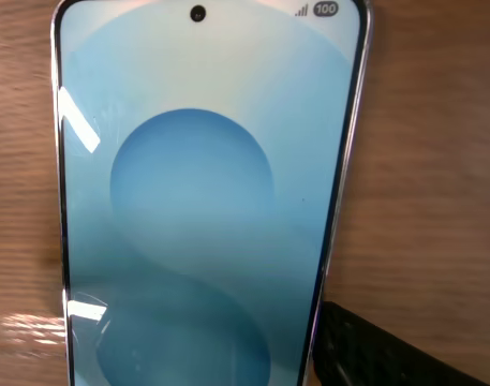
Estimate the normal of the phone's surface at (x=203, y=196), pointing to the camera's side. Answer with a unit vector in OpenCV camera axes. x=0.13, y=0.24, z=-0.96
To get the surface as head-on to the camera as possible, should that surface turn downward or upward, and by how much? Turn it upward by 15 degrees
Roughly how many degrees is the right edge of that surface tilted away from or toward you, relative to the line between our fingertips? Toward me by 7 degrees
